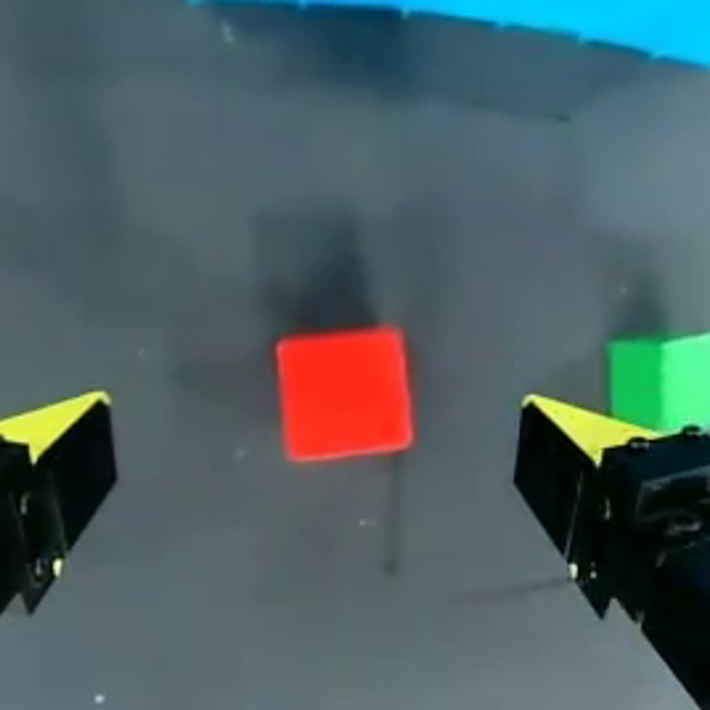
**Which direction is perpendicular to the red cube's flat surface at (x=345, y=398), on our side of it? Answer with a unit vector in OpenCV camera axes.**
[0.12, 0.05, -0.99]

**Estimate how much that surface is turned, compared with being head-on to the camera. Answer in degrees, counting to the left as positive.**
-6

